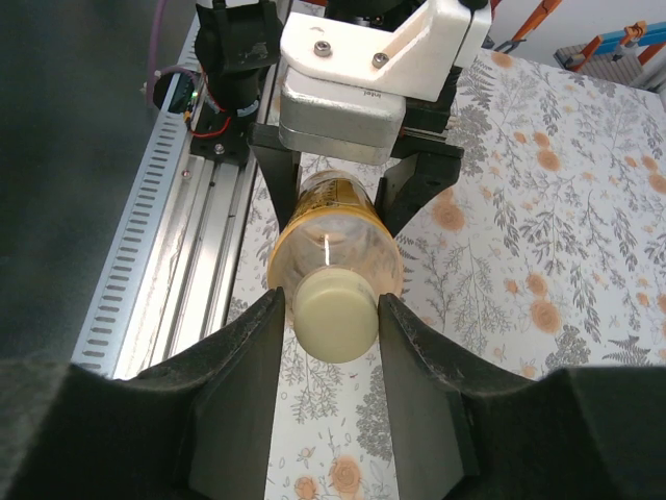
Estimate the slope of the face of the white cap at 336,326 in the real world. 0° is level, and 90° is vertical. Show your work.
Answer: Normal (right, down, forward): (-0.01, 0.28, -0.96)
Up: (0.20, -0.42, -0.88)
Result: 44 degrees
